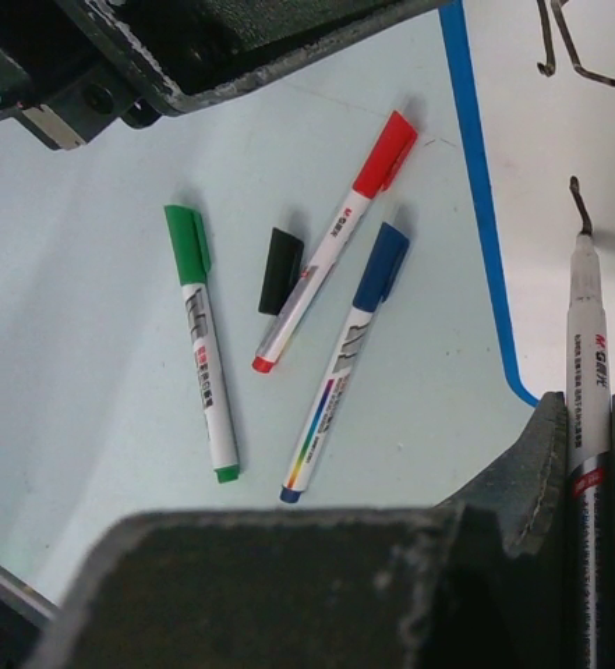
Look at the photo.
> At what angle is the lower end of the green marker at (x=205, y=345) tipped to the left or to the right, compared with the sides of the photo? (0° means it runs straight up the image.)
10° right.
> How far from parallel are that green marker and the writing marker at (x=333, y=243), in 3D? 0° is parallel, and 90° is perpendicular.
46°.
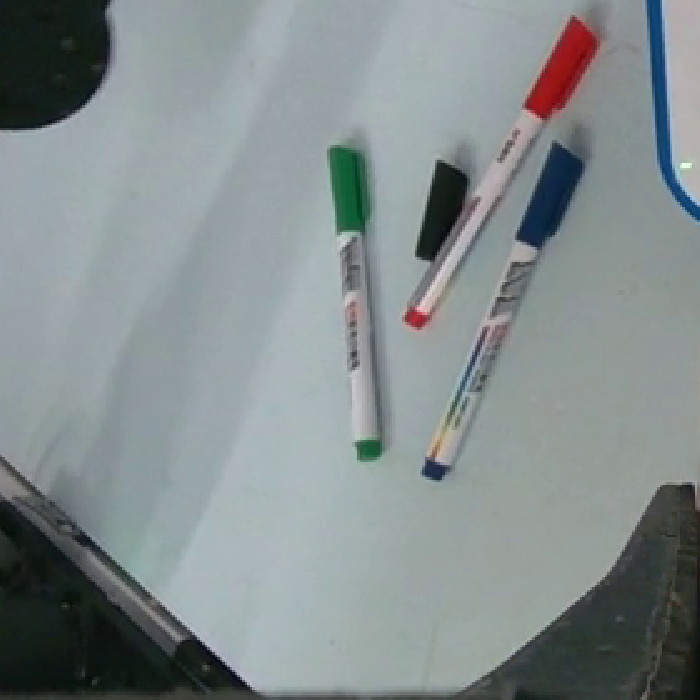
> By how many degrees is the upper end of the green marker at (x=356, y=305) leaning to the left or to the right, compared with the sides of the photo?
4° left.
